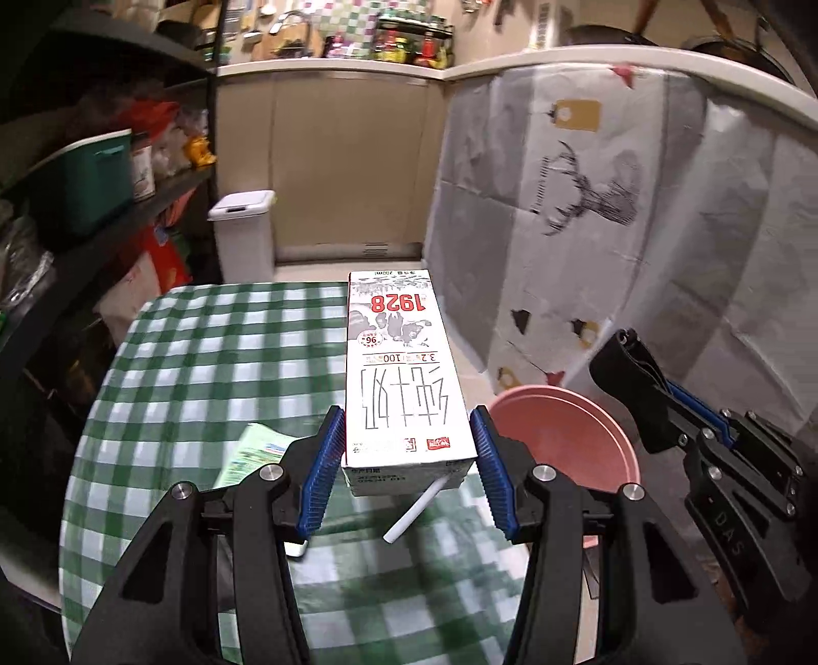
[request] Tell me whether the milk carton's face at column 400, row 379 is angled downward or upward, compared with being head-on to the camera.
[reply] Upward
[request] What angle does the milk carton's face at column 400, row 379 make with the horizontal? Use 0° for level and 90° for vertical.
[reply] 8°
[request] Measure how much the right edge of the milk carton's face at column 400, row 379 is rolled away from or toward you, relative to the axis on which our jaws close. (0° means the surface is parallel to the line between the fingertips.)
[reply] Away from me by 2°
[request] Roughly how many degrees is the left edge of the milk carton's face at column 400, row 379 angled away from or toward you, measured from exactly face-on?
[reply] Toward me by 2°
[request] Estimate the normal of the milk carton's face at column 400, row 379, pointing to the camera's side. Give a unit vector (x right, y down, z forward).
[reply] [0.05, -0.71, -0.70]
